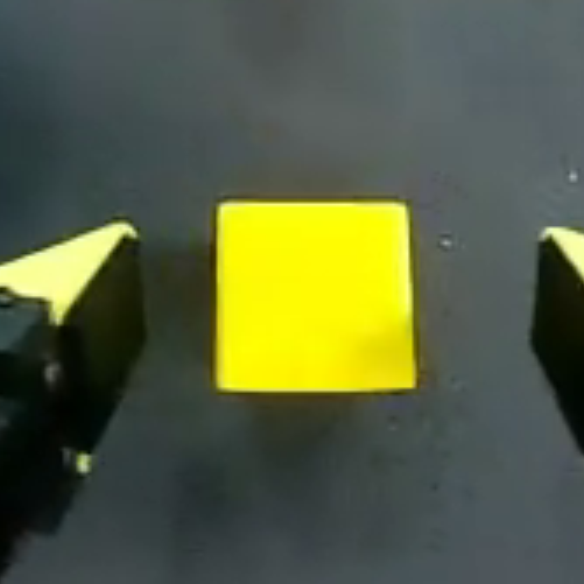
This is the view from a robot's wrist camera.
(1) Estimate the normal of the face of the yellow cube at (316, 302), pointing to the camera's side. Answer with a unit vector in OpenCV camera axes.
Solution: (0.00, -0.12, -0.99)
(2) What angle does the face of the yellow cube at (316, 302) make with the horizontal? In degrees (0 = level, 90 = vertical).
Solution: 1°
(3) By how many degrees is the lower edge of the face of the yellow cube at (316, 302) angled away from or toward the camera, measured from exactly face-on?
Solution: 6° toward
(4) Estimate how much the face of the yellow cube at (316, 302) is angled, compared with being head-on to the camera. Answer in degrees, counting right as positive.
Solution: 2
